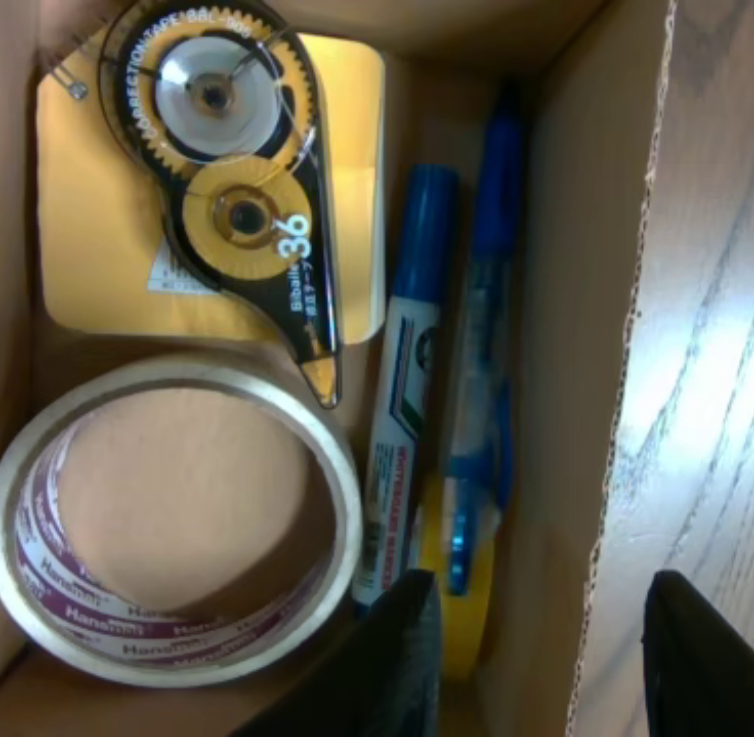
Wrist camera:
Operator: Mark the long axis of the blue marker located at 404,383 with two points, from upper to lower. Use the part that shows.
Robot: 435,166 and 373,607
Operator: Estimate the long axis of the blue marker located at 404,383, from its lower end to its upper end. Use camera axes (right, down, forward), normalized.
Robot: [0.13, -0.99, -0.10]
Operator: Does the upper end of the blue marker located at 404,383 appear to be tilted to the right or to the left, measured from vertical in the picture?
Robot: Right.
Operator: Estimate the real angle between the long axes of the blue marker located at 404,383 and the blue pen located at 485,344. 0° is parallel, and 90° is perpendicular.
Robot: 6°.
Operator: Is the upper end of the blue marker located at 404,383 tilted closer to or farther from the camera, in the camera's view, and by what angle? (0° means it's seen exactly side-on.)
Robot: 8° closer.
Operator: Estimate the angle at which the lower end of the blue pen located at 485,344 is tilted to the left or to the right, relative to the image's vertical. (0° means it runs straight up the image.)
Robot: 4° left.
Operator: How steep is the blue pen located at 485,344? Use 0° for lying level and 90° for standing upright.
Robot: 9°.
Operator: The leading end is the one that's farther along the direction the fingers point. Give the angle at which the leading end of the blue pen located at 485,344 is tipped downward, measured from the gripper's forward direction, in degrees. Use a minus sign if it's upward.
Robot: -64
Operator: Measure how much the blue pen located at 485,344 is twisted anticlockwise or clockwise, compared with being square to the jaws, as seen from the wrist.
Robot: 4° clockwise.
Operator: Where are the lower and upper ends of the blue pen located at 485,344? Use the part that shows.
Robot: 466,595 and 505,88
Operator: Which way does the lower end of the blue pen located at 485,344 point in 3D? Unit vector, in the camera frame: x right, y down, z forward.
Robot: [-0.07, 1.00, 0.01]
